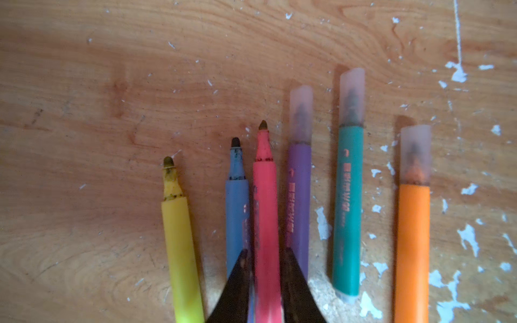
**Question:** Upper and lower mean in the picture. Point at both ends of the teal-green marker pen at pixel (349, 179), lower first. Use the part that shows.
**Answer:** (344, 301) and (354, 68)

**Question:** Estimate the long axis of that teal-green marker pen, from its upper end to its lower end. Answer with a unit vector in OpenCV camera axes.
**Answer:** x=-0.09, y=0.99, z=-0.07

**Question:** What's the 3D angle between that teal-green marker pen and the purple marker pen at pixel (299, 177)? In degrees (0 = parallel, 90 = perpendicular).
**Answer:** 2 degrees

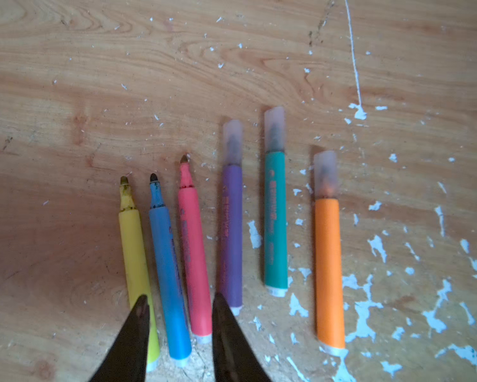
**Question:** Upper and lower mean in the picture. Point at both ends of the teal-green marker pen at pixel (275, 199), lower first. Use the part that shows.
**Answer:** (276, 296) and (273, 107)

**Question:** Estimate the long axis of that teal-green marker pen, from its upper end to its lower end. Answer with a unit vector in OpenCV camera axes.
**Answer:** x=-0.02, y=0.98, z=-0.19

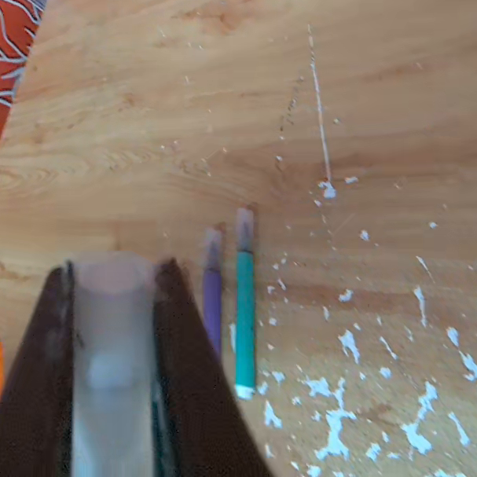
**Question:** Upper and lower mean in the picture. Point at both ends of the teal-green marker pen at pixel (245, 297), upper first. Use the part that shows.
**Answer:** (245, 208) and (245, 399)

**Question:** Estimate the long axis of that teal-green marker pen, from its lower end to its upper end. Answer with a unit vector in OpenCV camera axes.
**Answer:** x=0.05, y=-0.95, z=0.29

